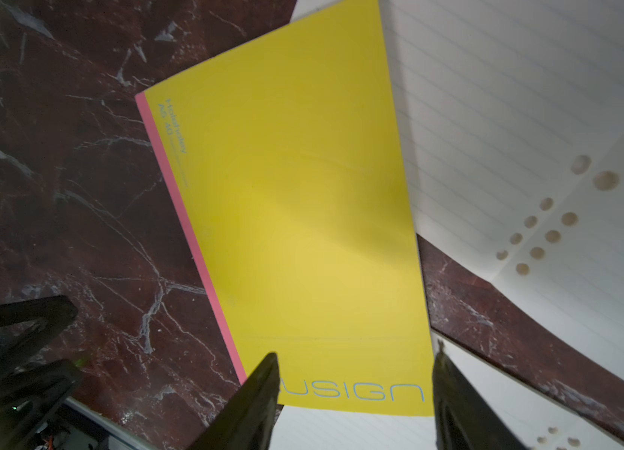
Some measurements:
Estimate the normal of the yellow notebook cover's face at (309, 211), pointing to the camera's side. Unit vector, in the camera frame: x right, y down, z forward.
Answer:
(-0.39, 0.29, -0.87)
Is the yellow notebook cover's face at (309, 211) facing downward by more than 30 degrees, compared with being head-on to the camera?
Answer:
no
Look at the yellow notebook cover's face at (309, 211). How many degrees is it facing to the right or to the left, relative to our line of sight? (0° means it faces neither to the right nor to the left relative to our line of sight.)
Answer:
25 degrees left
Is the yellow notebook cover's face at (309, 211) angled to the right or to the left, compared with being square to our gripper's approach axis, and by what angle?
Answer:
14 degrees left
